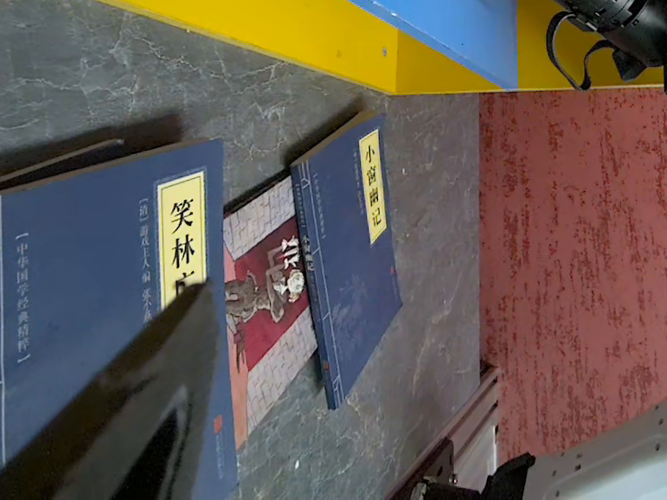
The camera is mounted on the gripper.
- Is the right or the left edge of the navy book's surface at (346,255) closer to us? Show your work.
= Normal (right, down, forward): x=0.85, y=0.07, z=-0.51
Result: Left
